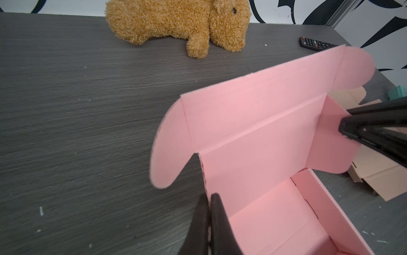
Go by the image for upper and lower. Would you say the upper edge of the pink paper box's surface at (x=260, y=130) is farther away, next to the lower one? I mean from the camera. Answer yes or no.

no

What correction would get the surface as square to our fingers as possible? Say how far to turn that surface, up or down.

turn it 2° up

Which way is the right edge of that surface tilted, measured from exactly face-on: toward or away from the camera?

away from the camera

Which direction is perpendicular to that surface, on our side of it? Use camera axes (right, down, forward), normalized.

x=0.40, y=0.47, z=-0.79

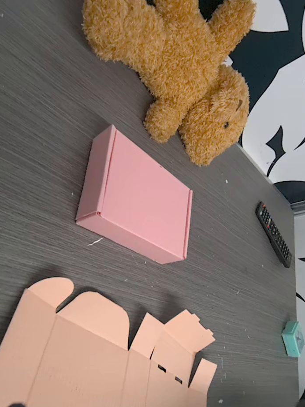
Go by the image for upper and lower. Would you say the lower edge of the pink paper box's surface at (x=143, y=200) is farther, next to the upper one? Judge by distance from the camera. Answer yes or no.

no

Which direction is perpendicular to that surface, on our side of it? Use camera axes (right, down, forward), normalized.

x=0.73, y=-0.22, z=-0.65

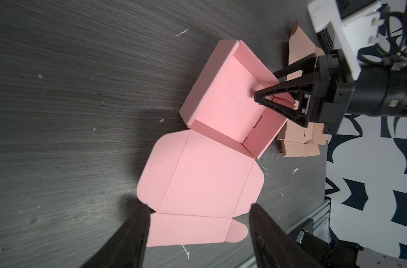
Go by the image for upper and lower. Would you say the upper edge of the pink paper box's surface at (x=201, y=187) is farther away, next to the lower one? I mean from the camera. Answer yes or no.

no

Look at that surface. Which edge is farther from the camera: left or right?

the right edge

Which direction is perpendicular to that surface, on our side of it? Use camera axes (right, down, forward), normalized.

x=0.48, y=0.20, z=-0.85

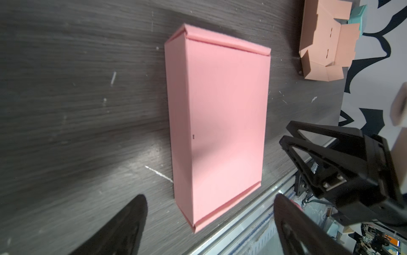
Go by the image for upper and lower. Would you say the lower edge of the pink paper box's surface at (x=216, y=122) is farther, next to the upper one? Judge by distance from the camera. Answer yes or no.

yes

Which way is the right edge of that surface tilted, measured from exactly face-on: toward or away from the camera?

away from the camera

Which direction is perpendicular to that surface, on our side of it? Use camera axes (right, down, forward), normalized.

x=0.56, y=0.20, z=-0.81

